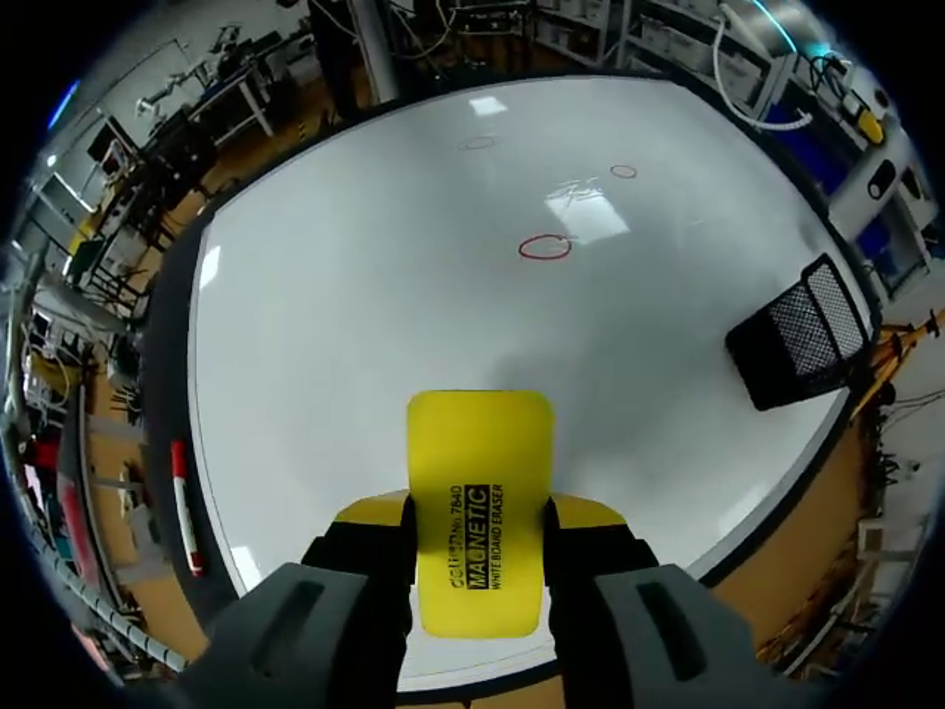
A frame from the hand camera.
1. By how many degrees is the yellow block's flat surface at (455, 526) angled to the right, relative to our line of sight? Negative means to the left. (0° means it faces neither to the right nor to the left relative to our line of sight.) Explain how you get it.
Normal (right, down, forward): [-0.03, -0.18, -0.98]
Result: -5
